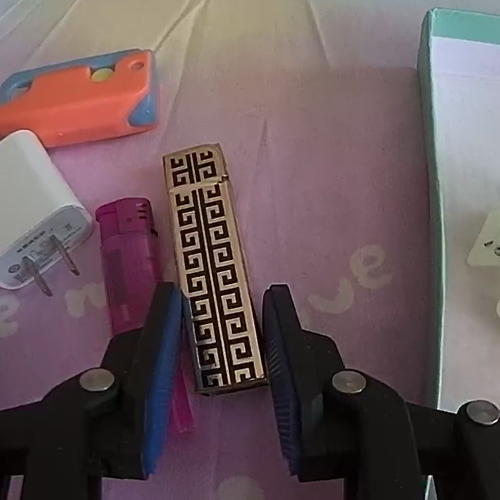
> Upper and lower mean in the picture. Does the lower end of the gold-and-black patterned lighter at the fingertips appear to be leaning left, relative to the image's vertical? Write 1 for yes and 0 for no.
0
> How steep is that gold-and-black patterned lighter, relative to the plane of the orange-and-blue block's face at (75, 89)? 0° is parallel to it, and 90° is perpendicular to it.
1°
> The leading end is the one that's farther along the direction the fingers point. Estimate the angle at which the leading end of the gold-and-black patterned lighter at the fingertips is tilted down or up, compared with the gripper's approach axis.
up by 42°
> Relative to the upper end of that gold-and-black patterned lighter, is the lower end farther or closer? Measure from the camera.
closer
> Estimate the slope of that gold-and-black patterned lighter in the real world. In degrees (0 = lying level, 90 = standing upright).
1°
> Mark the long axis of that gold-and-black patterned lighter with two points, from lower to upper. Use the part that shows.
(235, 391) and (190, 146)
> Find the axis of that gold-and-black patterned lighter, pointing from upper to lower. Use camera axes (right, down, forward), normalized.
[0.20, 0.90, -0.39]
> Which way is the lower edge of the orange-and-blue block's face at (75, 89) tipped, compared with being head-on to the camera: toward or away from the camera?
toward
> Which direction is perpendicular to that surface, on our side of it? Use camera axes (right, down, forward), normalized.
[-0.05, -0.40, -0.92]
